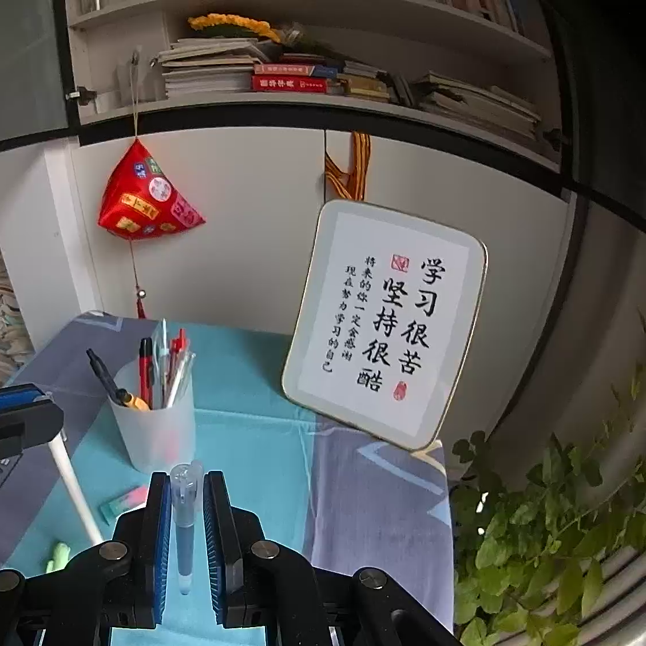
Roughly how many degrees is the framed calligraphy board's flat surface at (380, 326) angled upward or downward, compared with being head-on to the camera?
Down by 1°
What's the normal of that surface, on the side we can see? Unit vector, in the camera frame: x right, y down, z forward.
[-0.24, 0.02, -0.97]
